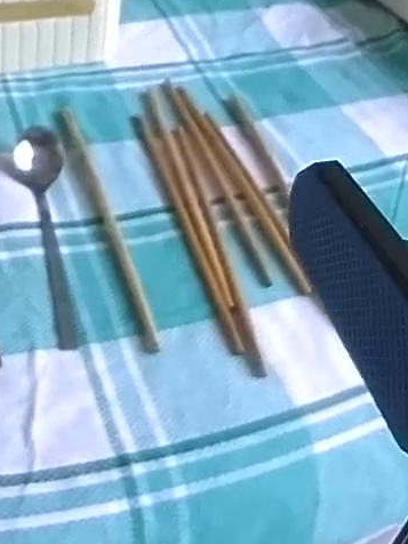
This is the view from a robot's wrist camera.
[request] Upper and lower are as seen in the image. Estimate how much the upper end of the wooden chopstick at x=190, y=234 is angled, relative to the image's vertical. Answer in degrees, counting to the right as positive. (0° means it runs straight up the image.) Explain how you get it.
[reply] Ends: upper x=138, y=114; lower x=238, y=353
Result: -23
